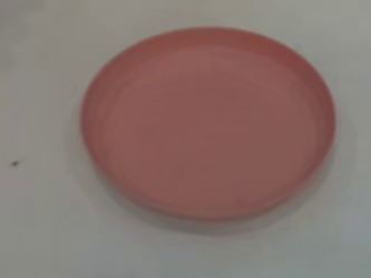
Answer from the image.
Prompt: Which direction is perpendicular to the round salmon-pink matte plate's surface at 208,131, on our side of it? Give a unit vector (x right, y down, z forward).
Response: x=-0.07, y=-0.66, z=-0.75

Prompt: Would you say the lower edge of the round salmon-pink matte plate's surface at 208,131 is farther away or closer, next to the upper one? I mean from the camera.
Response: Closer

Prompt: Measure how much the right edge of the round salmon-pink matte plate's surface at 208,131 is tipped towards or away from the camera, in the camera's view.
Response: Towards the camera by 4°

